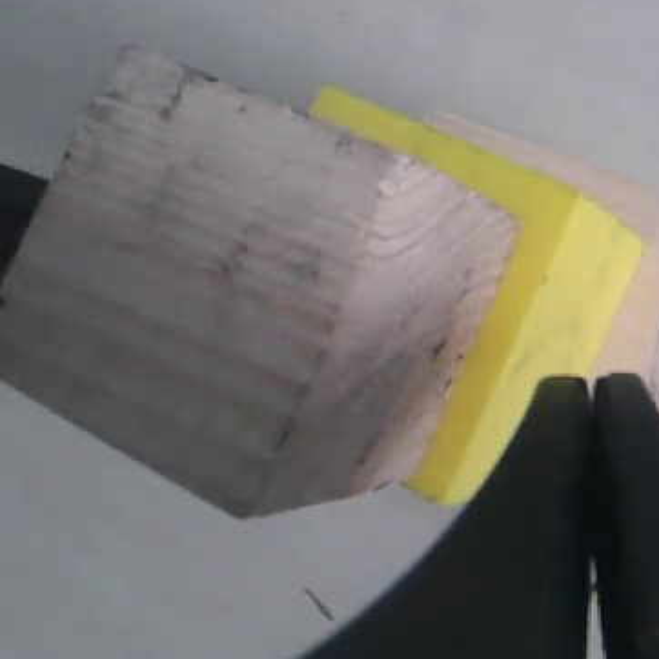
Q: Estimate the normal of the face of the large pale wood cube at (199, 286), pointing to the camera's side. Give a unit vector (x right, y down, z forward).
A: (-0.51, -0.07, -0.86)
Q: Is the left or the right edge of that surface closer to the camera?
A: right
